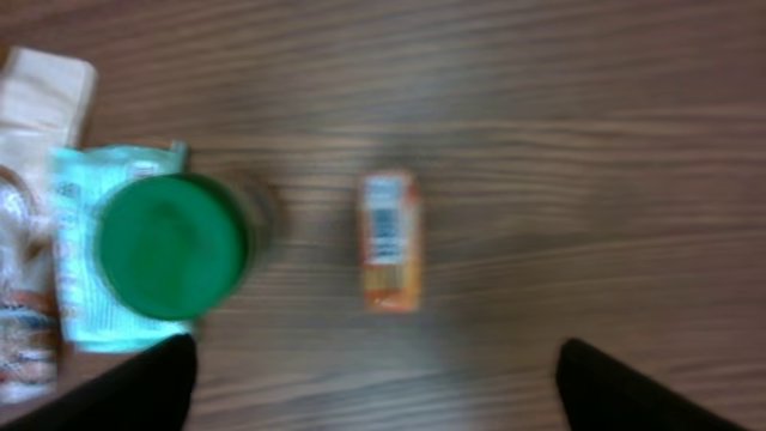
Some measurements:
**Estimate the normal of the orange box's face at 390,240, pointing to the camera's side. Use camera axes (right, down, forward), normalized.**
x=-0.06, y=0.15, z=-0.99

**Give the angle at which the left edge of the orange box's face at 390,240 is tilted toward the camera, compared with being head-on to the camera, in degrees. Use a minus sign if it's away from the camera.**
-2

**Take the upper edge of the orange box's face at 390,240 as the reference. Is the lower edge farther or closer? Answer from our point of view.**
Farther

